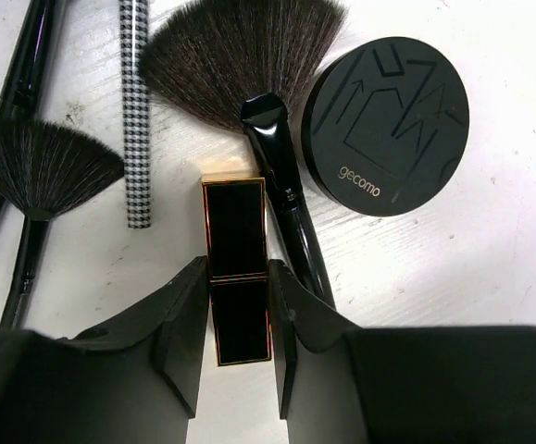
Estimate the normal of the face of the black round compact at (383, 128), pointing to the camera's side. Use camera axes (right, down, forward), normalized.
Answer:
(0.19, 0.22, -0.96)
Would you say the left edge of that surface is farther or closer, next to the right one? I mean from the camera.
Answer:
closer
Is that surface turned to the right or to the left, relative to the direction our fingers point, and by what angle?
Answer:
13° right
